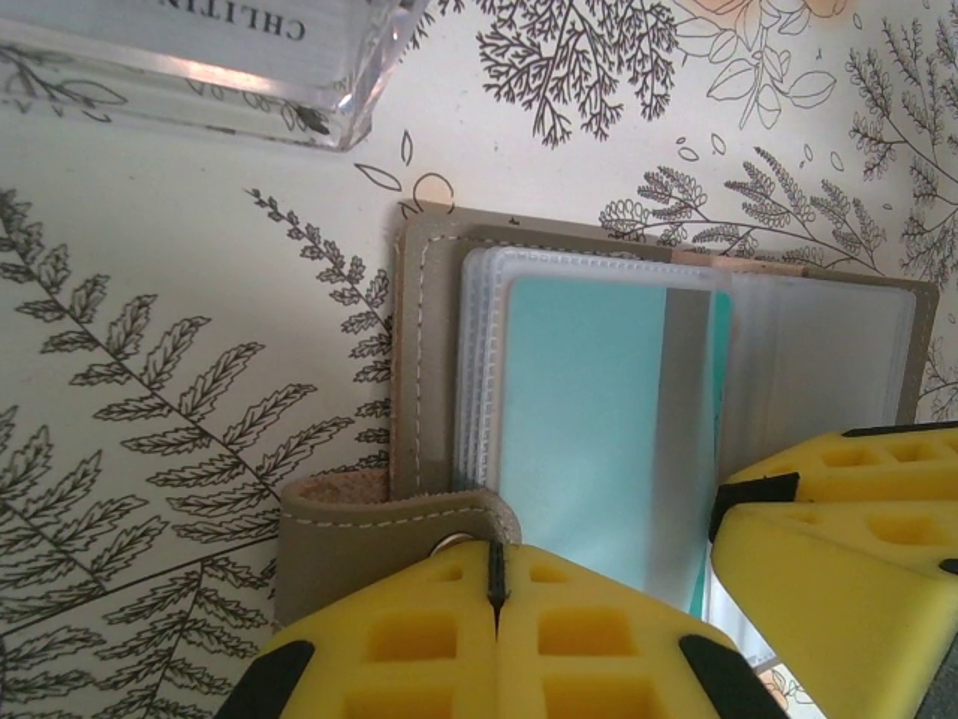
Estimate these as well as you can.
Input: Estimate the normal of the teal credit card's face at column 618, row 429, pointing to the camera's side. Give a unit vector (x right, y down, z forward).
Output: [0.50, 0.13, -0.86]
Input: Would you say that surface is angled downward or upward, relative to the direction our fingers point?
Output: Up.
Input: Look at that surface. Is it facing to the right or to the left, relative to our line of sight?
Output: Right.
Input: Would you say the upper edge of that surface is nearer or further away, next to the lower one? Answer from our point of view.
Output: Nearer.
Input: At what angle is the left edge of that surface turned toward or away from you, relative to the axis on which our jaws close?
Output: 31° toward.
